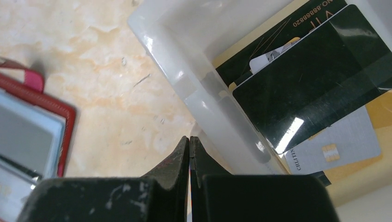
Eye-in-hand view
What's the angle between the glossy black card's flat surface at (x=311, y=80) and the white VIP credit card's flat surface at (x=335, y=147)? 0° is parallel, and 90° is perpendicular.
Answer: 6 degrees.
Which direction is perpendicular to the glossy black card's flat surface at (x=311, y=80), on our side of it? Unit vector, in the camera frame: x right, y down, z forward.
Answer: (-0.25, 0.18, -0.95)
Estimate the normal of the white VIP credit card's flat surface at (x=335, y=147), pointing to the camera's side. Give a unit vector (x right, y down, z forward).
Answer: (-0.17, 0.25, -0.95)
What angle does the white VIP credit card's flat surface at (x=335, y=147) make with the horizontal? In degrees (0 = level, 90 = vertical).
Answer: 7 degrees.
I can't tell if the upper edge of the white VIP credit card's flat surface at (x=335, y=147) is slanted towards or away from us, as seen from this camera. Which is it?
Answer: Towards us.
